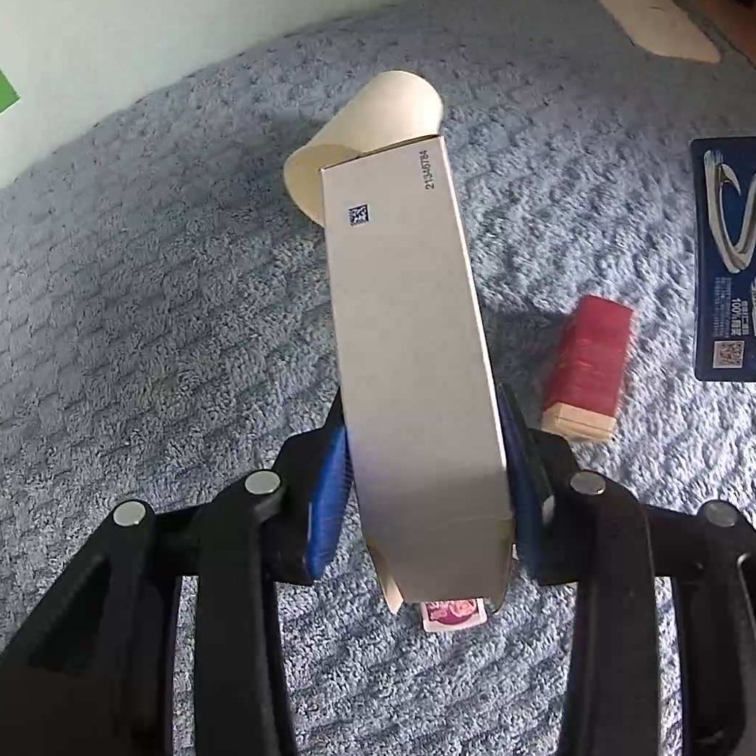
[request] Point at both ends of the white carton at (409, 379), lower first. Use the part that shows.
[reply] (459, 608) and (365, 146)
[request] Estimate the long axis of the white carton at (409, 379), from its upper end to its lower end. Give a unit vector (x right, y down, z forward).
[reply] (0.18, 0.97, -0.15)
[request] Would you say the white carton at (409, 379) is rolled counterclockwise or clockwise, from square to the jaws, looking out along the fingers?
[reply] counterclockwise
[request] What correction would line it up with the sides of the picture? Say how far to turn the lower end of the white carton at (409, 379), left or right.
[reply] turn it 11 deg left
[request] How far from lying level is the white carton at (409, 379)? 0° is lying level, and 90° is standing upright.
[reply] 6 deg
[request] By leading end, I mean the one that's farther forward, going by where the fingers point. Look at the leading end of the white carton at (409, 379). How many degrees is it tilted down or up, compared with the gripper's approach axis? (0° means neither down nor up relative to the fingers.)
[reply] 56 deg up
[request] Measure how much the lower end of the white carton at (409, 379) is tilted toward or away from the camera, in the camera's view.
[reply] 10 deg toward the camera
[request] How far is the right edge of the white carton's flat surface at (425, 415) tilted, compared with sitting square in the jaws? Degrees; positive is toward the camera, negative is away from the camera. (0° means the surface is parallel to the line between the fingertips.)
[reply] 12
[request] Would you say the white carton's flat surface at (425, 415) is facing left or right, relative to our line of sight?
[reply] left
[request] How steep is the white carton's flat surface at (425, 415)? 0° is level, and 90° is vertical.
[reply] 14 deg
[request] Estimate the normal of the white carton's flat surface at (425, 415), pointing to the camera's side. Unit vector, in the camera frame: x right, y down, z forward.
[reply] (-0.30, -0.14, -0.94)
